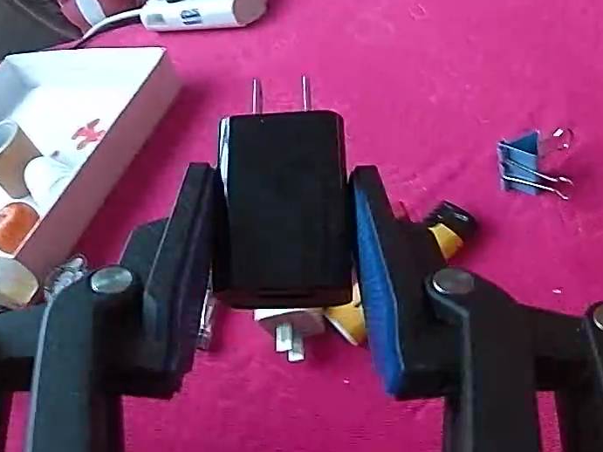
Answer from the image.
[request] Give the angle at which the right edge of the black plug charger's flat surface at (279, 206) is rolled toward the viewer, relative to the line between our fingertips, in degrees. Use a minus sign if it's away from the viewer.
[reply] 5
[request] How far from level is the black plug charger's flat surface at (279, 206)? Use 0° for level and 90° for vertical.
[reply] 28°.
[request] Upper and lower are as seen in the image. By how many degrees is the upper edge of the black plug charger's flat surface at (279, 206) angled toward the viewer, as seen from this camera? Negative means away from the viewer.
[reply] -18
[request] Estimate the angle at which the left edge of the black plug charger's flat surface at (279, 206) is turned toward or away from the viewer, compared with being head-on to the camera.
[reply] 5° away.
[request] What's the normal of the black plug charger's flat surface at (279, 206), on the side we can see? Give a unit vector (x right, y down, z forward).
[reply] [-0.05, -0.28, -0.96]
